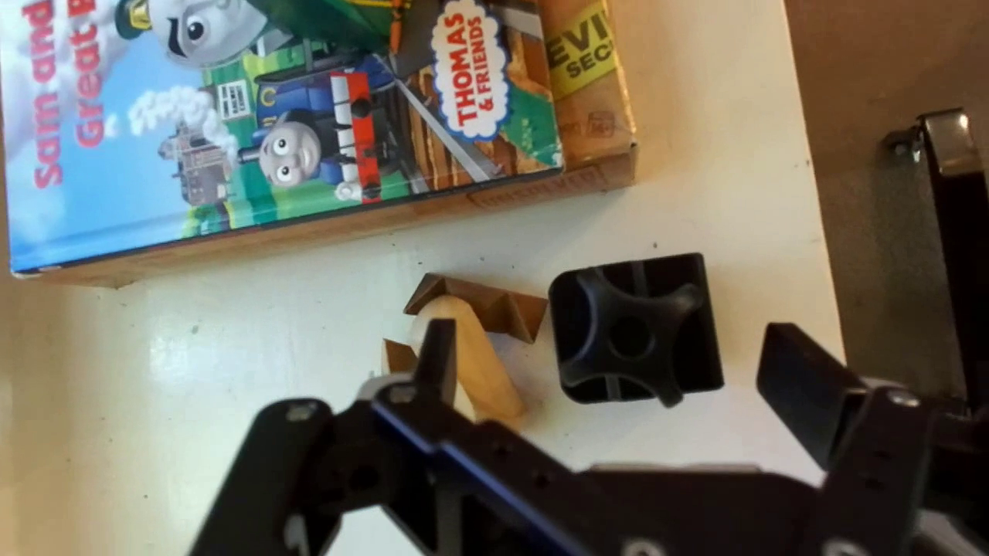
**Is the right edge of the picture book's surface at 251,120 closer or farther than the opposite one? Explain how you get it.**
Normal (right, down, forward): [-0.21, -0.07, -0.98]
Result: Closer

